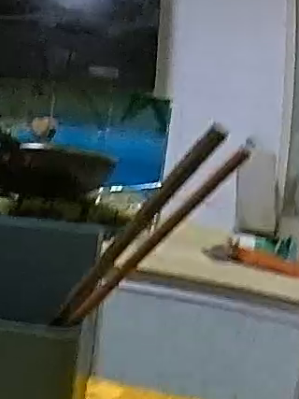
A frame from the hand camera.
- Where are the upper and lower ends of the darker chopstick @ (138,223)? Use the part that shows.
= (222,127) and (55,324)
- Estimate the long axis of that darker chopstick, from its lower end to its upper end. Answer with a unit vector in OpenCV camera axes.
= [0.62, -0.76, -0.20]
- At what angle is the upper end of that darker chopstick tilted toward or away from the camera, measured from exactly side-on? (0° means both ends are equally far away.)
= Toward by 15 deg
